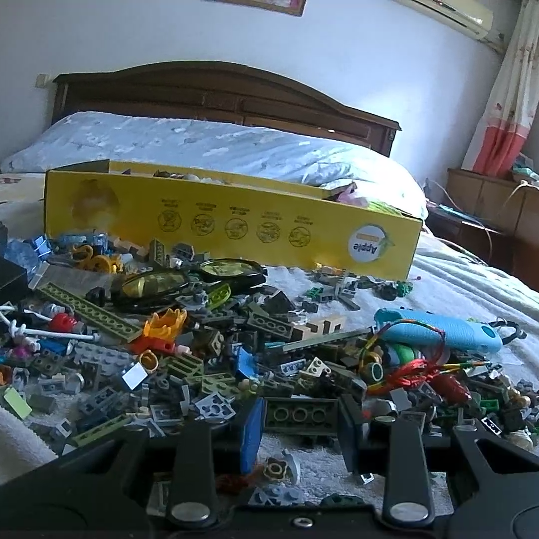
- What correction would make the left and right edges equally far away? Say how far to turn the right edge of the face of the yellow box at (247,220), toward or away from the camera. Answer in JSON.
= {"turn": "toward", "degrees": 7}
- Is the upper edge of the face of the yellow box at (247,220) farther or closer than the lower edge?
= Closer
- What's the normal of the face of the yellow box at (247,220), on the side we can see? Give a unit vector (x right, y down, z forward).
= x=0.18, y=0.36, z=-0.91
